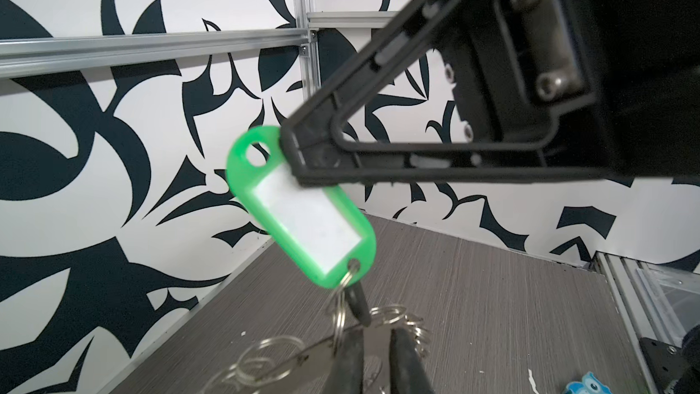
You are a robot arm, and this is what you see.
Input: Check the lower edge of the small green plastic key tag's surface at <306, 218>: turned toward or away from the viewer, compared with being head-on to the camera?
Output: Away
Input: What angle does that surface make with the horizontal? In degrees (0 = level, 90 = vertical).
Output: 66 degrees
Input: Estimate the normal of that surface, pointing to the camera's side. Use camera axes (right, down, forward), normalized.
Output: x=0.09, y=0.11, z=-0.99
